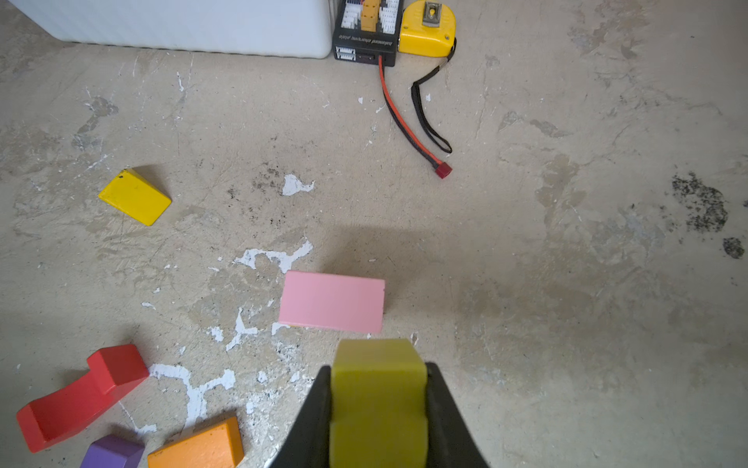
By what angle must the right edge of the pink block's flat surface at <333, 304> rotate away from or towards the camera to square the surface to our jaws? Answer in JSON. {"turn": "away", "degrees": 1}
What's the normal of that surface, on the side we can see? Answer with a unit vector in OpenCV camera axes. (0.00, -0.25, -0.97)
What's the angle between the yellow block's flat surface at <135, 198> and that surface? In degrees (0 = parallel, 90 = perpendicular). 45°
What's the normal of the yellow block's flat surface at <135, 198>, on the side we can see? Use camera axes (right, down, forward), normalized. (0.57, 0.22, -0.79)
